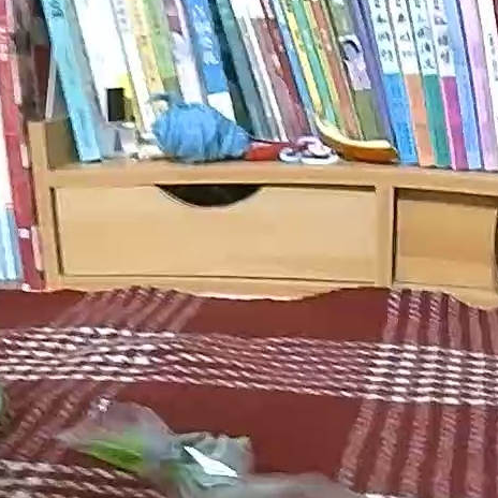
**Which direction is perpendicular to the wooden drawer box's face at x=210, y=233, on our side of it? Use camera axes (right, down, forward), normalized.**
(-0.19, 0.05, -0.98)

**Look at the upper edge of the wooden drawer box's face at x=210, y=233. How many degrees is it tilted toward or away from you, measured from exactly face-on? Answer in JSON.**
{"direction": "toward", "degrees": 2}

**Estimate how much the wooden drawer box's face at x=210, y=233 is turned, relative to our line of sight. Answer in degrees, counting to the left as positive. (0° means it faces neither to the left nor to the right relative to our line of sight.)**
14

